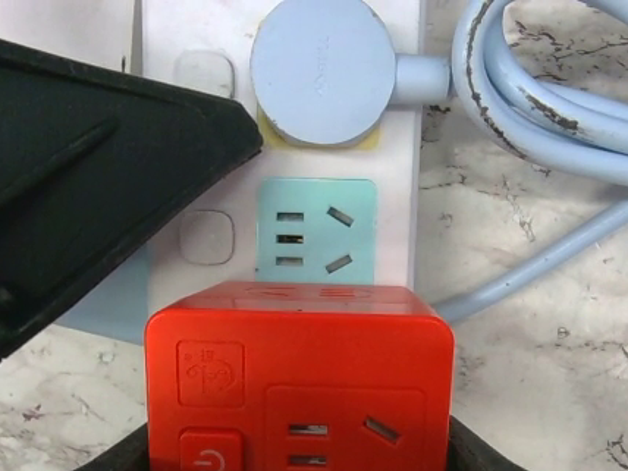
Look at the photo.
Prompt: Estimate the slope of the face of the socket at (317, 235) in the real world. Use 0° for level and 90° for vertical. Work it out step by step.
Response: Normal (right, down, forward): (-0.08, 0.03, -1.00)
Up: (-0.34, 0.04, -0.94)
Result: 16 degrees

